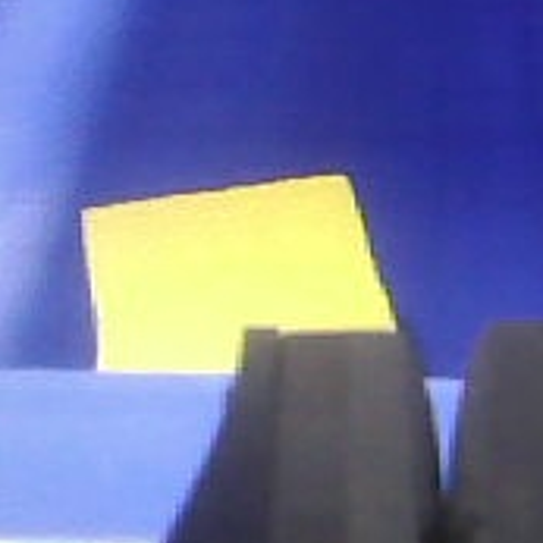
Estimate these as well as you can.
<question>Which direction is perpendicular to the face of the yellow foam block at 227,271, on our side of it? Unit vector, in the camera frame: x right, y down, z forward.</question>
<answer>x=-0.03, y=-0.67, z=-0.74</answer>
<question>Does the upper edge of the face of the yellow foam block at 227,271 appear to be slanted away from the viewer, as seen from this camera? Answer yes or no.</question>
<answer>Yes</answer>
